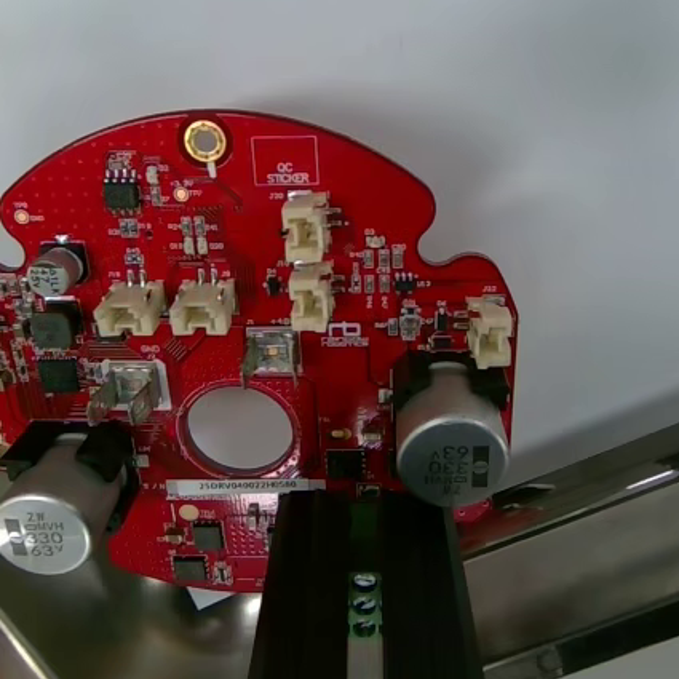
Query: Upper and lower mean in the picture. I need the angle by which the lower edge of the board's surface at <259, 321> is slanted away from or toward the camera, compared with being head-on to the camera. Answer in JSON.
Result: {"direction": "away", "degrees": 27}
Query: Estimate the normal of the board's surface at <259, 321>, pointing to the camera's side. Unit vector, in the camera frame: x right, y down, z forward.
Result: [-0.02, 0.48, -0.88]
